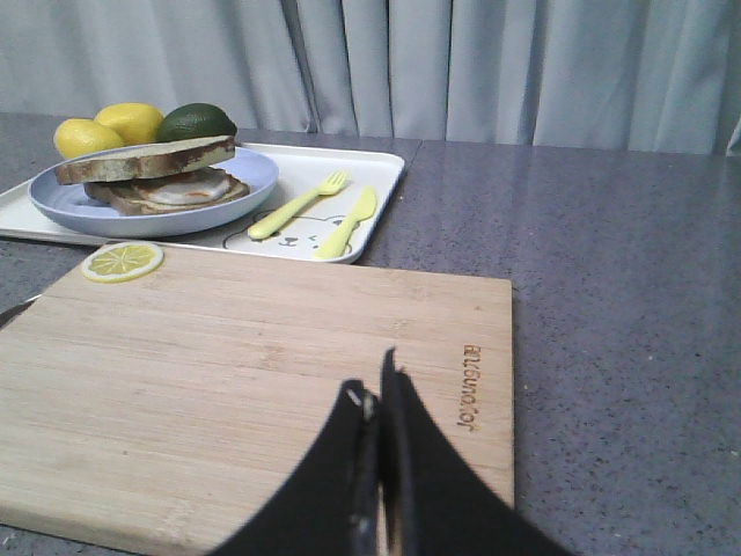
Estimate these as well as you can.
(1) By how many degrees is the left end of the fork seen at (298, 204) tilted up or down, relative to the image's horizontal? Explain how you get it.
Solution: Ends: left (249, 236); right (347, 173)
Result: Down by 32°.
